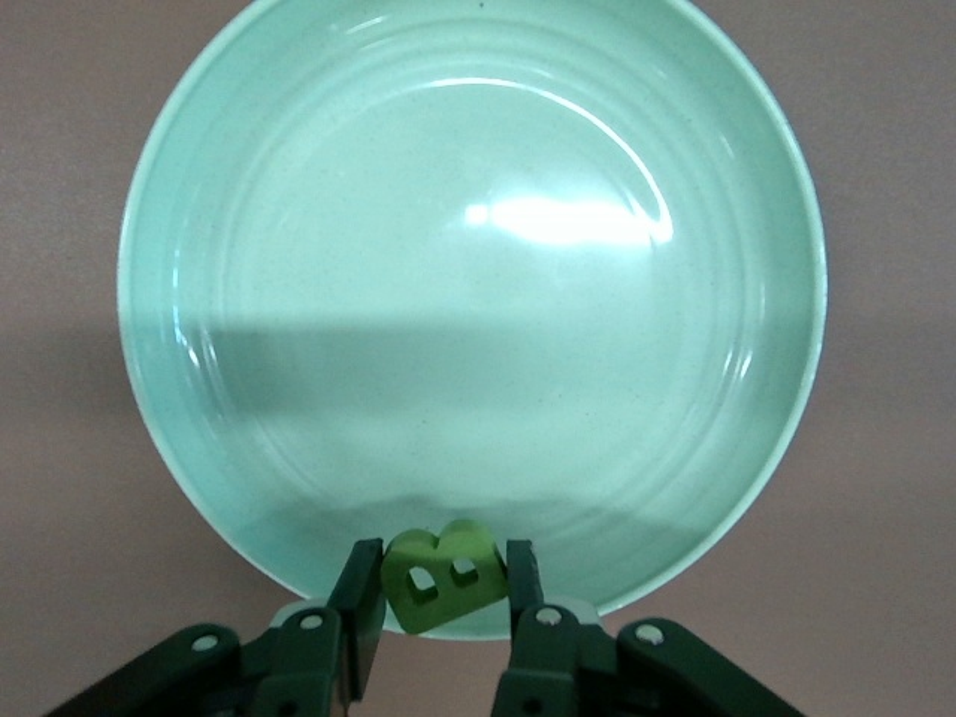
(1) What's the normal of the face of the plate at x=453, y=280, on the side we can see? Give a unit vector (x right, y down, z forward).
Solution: (0.01, 0.12, -0.99)
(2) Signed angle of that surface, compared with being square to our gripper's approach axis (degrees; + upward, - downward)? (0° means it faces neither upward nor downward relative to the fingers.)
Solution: -1
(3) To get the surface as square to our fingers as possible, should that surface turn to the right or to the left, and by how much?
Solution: 0°.
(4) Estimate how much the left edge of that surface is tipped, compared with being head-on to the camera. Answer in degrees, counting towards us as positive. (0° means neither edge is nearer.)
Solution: -2
